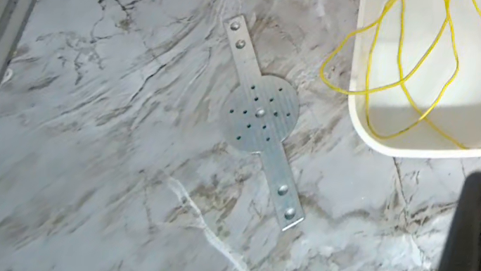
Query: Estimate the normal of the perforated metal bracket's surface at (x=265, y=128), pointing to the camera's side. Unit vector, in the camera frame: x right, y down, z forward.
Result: x=-0.22, y=-0.21, z=-0.95
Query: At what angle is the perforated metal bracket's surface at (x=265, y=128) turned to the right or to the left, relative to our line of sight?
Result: 11 degrees to the left
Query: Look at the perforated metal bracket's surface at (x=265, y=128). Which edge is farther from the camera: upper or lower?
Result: the upper edge
